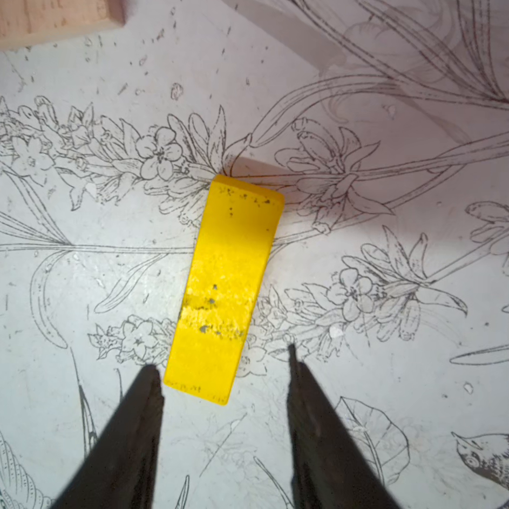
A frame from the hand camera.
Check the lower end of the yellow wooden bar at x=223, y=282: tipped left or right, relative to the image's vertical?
Left.
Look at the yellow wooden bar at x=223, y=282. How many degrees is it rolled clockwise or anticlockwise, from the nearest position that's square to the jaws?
15° clockwise.
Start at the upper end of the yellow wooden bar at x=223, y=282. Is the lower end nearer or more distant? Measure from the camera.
More distant.
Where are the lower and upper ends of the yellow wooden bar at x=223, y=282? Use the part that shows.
x=192, y=395 and x=251, y=183
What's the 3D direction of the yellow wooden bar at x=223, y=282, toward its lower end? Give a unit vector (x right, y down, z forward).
[-0.29, 0.89, 0.35]
